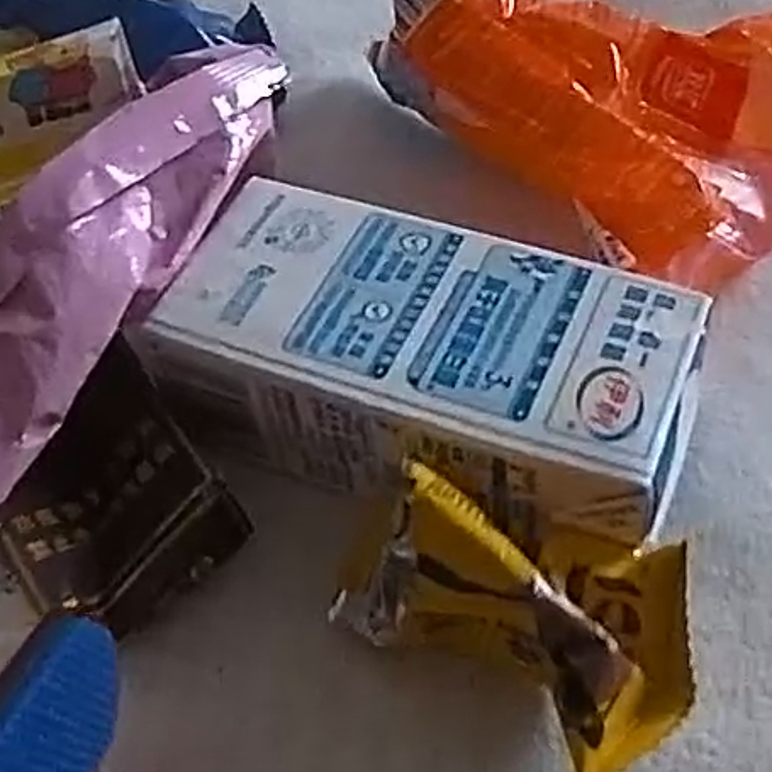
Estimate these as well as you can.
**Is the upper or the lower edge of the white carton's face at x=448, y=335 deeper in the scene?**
The upper edge.

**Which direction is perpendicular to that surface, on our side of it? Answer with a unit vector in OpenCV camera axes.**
(-0.11, -0.60, -0.79)

